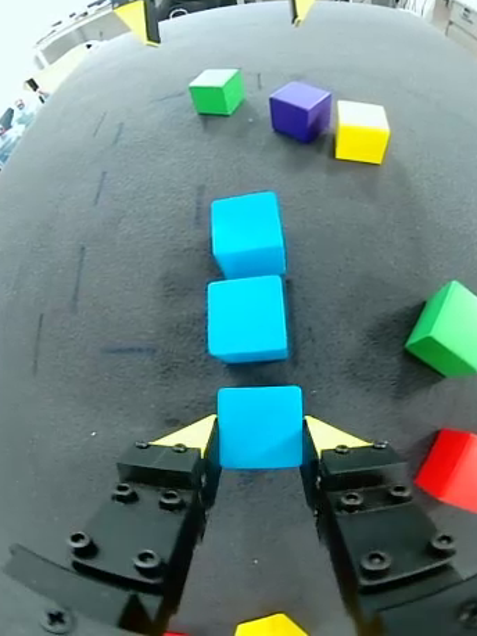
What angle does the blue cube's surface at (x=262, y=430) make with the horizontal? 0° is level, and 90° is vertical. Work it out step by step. Normal (right, down, forward): x=-0.15, y=-0.32, z=-0.93
Up: x=-0.17, y=-0.26, z=-0.95
Result: 4 deg
